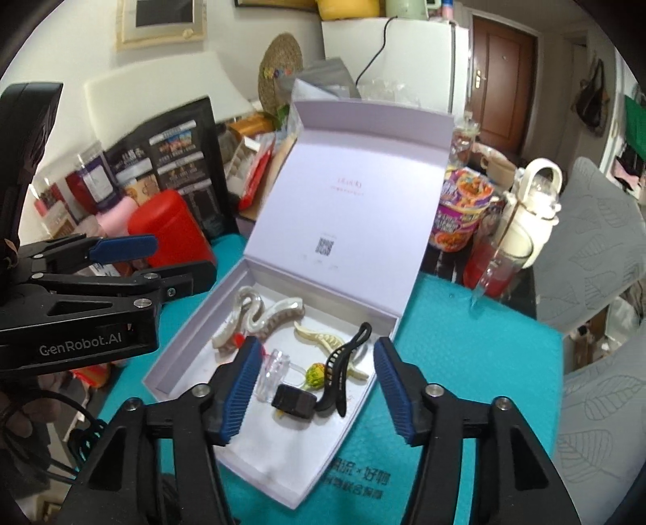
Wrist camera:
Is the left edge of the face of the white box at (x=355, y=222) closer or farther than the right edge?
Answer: Farther.
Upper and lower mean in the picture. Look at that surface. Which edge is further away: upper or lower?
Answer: Upper.
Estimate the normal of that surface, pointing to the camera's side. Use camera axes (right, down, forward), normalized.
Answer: [-0.32, -0.23, -0.92]
